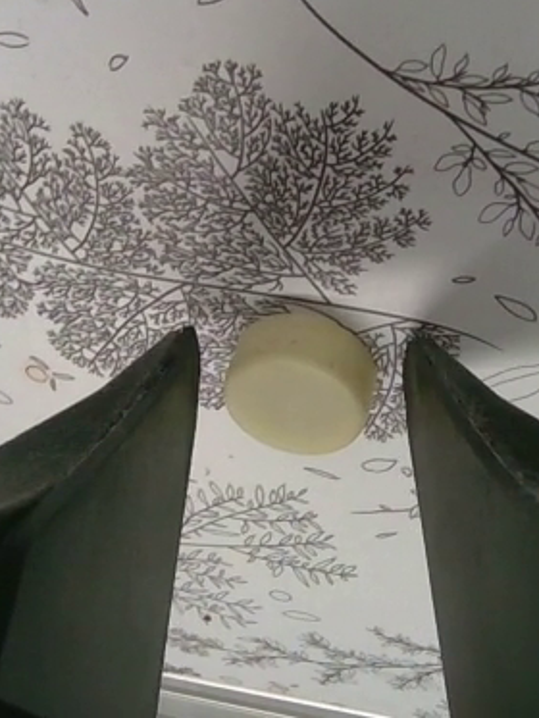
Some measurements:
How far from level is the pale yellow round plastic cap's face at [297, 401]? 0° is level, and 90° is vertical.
8 deg
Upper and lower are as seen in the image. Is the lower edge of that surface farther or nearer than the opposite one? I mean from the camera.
farther
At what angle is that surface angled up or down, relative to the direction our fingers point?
19 deg up
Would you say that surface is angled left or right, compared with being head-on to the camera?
left
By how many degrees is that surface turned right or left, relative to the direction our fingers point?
13 deg left
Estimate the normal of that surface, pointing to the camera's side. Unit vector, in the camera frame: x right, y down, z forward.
(-0.26, 0.60, -0.75)
